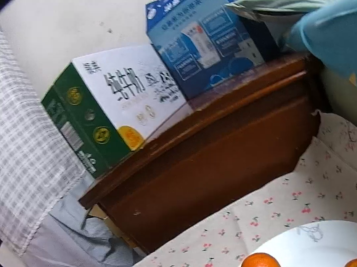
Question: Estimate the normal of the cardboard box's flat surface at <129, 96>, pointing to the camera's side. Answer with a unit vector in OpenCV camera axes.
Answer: [0.78, -0.44, -0.45]

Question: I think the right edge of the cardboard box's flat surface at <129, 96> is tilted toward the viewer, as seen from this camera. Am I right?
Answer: No

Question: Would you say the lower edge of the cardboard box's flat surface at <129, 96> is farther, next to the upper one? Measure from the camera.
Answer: No

